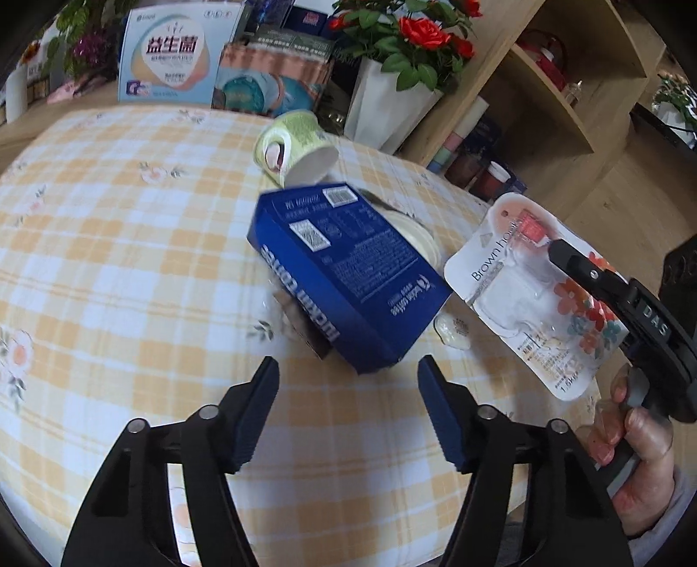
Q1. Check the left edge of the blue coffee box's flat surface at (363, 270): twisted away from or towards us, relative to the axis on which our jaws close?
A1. Towards us

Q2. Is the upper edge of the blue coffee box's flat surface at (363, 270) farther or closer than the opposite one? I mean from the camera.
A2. Farther

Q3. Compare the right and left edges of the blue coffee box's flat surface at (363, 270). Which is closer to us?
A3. The left edge

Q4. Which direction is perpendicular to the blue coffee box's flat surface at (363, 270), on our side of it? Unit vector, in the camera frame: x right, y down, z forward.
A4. x=0.46, y=-0.58, z=-0.67

